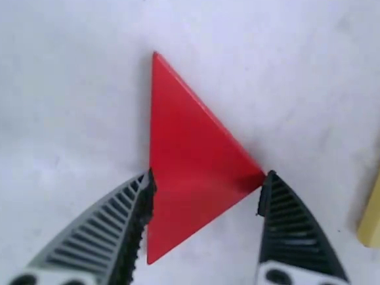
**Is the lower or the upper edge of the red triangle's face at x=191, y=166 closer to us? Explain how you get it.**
Normal (right, down, forward): (-0.01, 0.42, -0.91)
Result: Upper.

